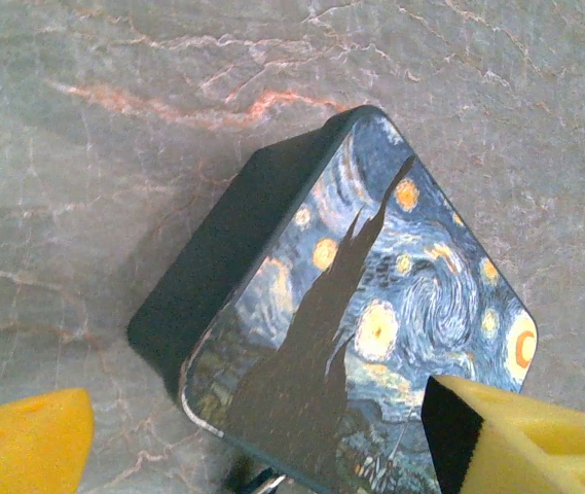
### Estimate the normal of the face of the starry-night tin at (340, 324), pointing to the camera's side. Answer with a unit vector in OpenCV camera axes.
x=0.59, y=0.04, z=-0.81

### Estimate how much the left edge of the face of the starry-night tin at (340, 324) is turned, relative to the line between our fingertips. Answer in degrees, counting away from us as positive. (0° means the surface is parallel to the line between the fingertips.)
-31

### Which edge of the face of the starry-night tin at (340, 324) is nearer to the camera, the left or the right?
left

